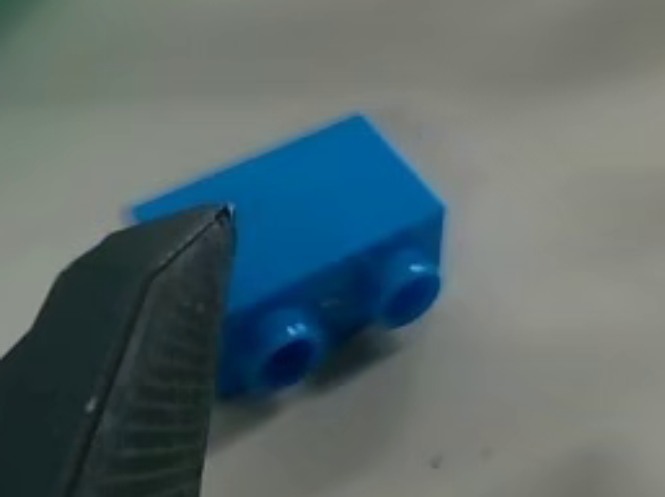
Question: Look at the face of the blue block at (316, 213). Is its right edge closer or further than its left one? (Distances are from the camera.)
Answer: Closer.

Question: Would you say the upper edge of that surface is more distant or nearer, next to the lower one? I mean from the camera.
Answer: More distant.

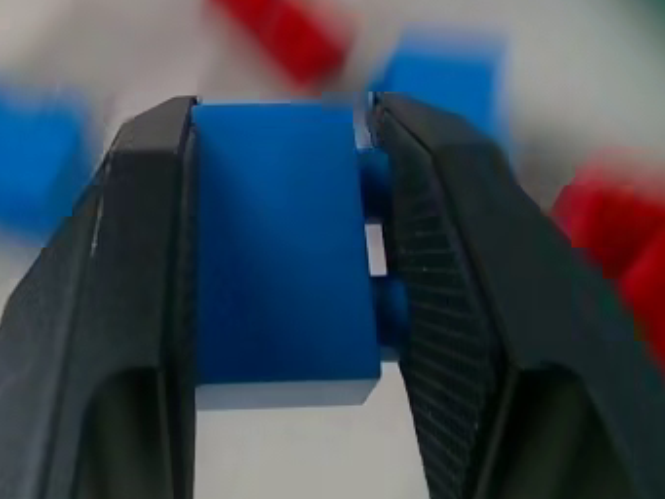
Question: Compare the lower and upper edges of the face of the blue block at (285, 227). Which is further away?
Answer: Upper.

